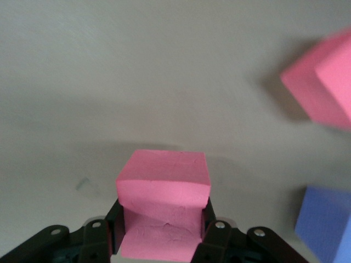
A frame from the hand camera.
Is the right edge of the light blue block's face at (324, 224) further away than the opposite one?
no
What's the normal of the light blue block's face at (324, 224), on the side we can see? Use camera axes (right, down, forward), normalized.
[-0.98, -0.18, -0.07]
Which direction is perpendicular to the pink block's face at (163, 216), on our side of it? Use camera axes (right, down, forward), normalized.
[-0.02, 0.24, -0.97]
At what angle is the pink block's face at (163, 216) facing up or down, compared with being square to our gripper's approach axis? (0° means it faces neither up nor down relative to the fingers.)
10° down
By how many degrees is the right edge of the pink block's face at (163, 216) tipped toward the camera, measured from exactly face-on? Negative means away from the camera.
5
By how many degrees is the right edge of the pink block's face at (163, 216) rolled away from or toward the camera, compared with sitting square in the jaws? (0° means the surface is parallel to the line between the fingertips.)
1° toward the camera
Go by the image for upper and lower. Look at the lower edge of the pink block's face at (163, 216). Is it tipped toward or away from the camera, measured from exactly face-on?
away from the camera
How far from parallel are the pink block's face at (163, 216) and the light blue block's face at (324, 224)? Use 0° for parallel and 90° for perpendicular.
88°
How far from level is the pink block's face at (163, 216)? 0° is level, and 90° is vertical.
4°
